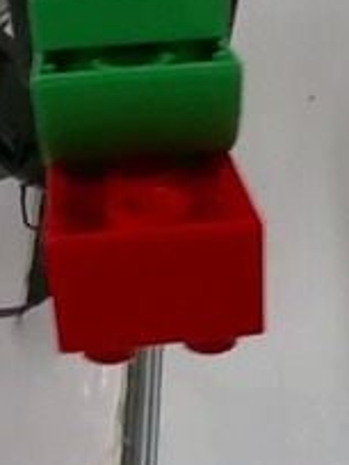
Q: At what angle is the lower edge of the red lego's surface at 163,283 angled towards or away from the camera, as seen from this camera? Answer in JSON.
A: {"direction": "away", "degrees": 23}
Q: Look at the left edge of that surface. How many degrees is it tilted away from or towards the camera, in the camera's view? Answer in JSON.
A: {"direction": "towards", "degrees": 4}
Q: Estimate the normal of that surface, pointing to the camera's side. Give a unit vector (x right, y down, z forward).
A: [0.08, 0.34, -0.94]
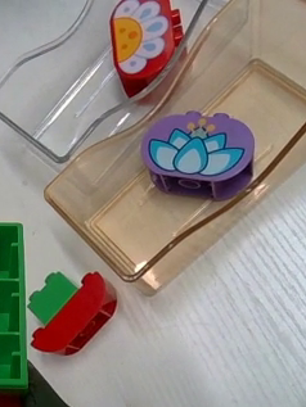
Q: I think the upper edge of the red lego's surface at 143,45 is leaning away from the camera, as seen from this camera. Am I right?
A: yes
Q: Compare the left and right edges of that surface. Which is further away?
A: the left edge
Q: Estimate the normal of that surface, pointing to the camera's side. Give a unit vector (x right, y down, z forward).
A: [-0.16, -0.34, -0.93]
